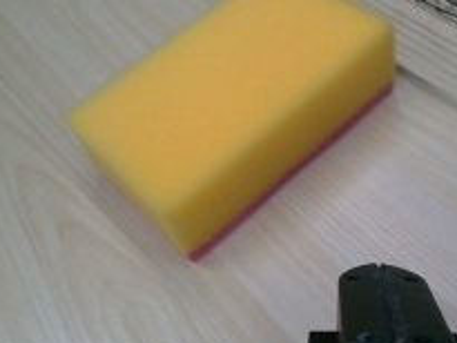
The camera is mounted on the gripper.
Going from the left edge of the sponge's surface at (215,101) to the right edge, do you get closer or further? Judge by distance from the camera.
closer
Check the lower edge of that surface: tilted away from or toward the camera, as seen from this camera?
toward the camera
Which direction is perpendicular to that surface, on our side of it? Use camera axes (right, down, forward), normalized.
x=-0.29, y=-0.59, z=-0.76
